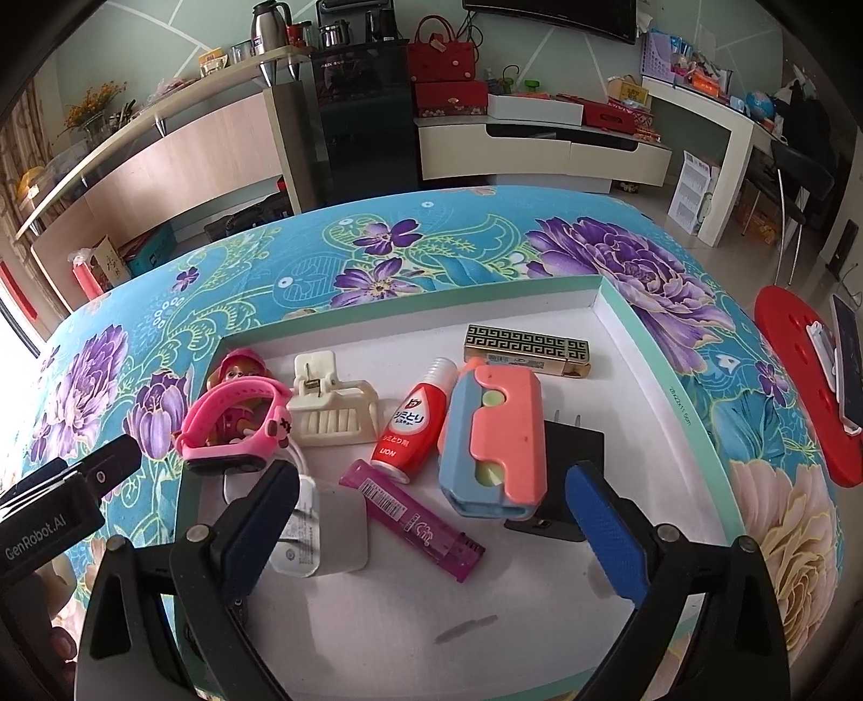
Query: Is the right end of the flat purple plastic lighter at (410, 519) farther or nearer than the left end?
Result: nearer
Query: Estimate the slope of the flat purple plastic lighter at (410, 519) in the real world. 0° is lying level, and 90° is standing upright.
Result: 0 degrees
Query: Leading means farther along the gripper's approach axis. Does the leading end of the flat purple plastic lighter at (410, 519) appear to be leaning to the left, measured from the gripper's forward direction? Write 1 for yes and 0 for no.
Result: 1
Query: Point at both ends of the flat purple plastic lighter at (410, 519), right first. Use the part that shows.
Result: (473, 570) and (351, 464)
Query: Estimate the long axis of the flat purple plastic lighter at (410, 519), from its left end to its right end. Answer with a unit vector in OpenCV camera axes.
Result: [0.75, 0.48, -0.46]
